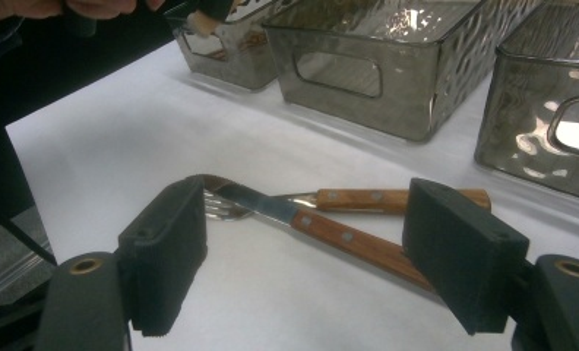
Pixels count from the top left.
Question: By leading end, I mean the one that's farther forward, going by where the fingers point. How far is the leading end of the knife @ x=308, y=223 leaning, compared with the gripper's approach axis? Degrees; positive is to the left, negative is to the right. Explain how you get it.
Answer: Ends: left x=194, y=174; right x=436, y=277
Axis, right to left (right, down, forward): [-0.80, -0.27, 0.54]
Fingers: [-0.04, -0.31, 0.95]
Result: 51

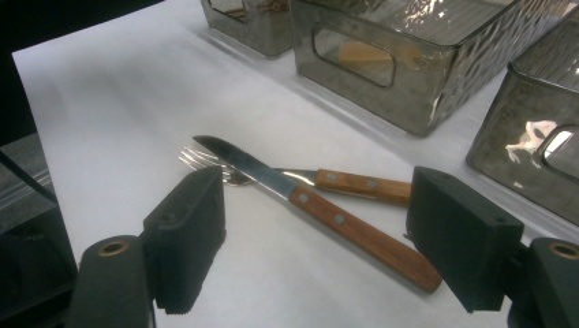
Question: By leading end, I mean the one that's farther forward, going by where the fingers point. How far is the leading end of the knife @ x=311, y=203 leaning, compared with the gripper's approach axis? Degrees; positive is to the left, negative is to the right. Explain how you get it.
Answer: Ends: left x=196, y=133; right x=440, y=282
Axis, right to left (right, down, forward): [-0.76, -0.42, 0.49]
Fingers: [-0.01, -0.31, 0.95]
Result: 52

